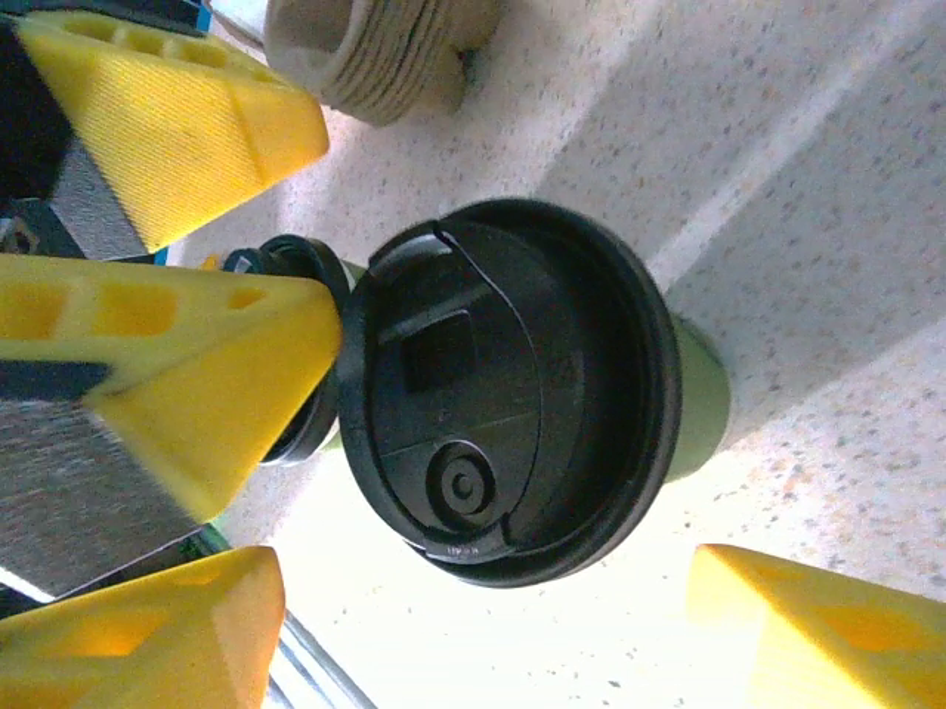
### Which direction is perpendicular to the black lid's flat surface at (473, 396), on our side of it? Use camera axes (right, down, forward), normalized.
[-0.65, -0.07, -0.76]

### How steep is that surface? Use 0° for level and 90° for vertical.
5 degrees

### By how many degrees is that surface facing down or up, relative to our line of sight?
1 degree up

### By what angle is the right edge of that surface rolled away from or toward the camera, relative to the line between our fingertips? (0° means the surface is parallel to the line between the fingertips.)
39 degrees toward

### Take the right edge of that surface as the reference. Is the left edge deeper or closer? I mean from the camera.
deeper

